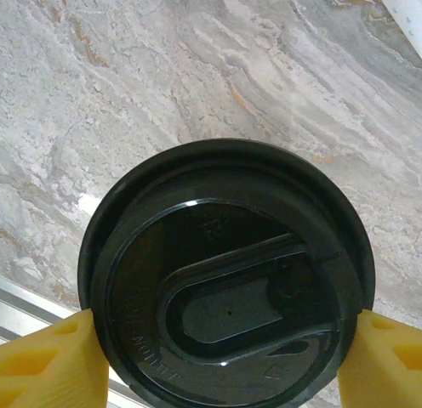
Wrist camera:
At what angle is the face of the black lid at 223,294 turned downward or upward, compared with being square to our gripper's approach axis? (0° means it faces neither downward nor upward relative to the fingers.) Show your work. Normal (right, down, forward): x=-0.14, y=0.19, z=-0.97
Fingers: x=0.02, y=-0.43, z=0.90
Result: up by 14 degrees
